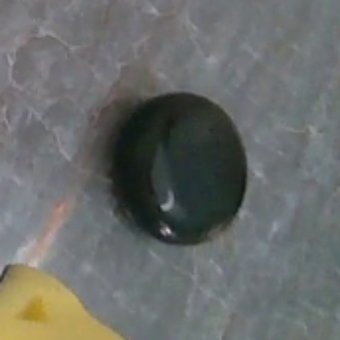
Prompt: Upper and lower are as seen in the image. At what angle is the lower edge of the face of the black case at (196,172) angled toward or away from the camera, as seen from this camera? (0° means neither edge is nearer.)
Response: away from the camera by 2°

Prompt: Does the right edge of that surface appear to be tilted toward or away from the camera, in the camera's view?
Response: away from the camera

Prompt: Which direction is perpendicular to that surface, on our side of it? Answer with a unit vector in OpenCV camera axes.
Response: [0.69, 0.03, -0.72]

